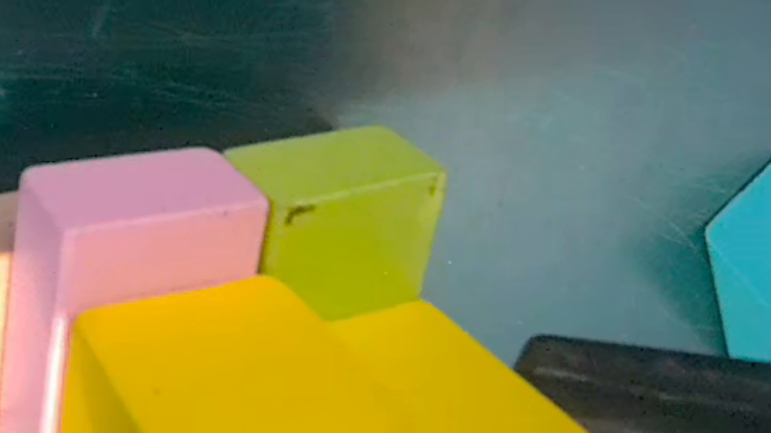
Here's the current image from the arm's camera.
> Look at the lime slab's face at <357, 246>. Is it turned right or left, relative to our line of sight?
right
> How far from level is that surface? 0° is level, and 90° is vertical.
7 degrees
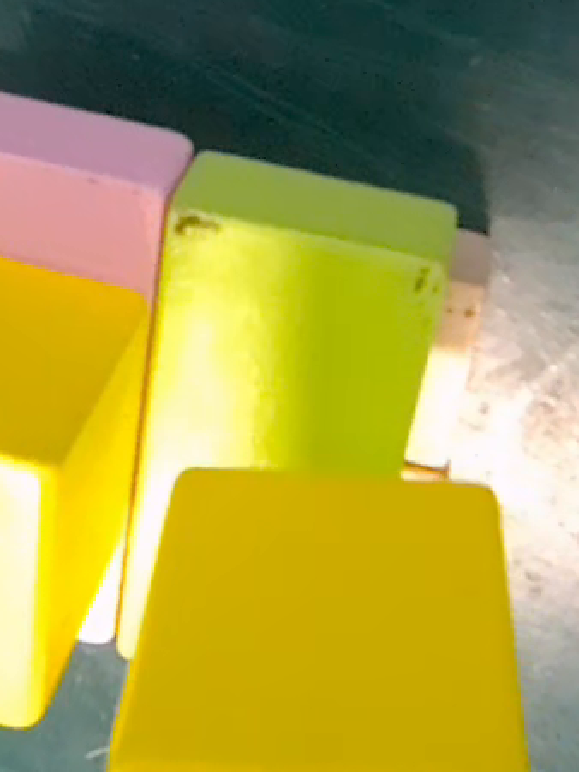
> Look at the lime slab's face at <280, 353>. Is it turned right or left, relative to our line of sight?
left
